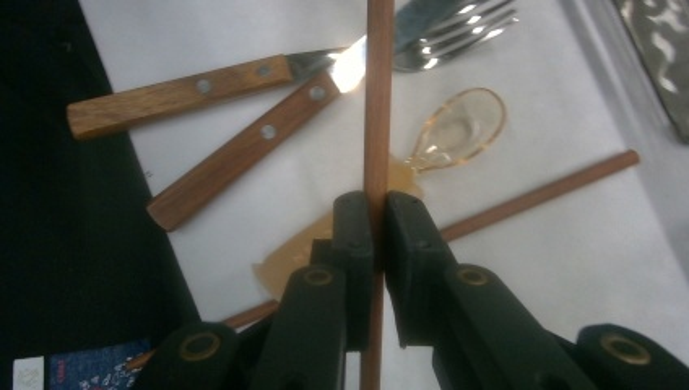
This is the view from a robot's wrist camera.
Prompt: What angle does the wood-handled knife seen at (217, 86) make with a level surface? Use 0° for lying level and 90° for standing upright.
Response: 0°

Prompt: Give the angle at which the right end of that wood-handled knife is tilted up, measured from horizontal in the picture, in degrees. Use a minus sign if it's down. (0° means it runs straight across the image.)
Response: 14

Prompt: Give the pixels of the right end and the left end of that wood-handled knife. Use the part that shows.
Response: (343, 55) and (68, 124)

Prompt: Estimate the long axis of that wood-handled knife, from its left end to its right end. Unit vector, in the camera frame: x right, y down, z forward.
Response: [0.96, -0.27, 0.06]

